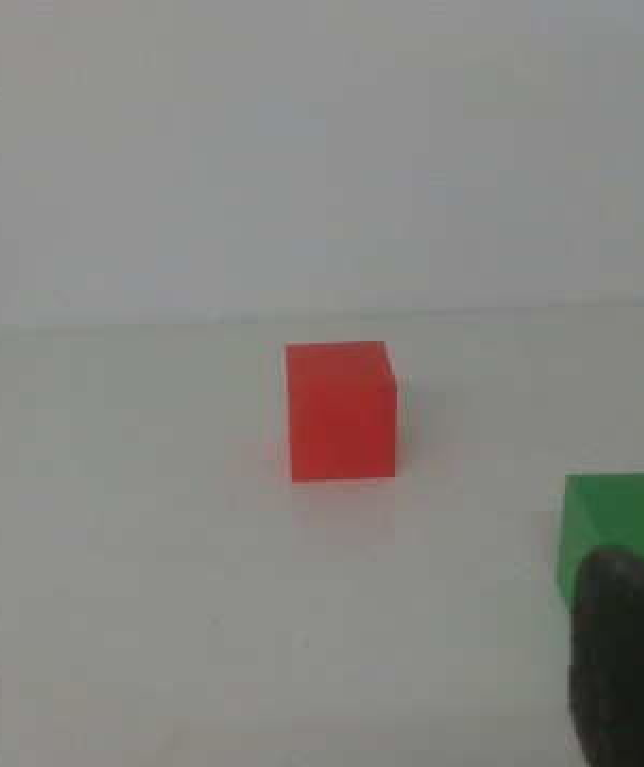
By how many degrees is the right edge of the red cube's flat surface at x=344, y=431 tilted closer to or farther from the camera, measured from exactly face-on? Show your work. Normal (right, down, forward): (0.05, 0.49, -0.87)
Result: 4° farther from the camera
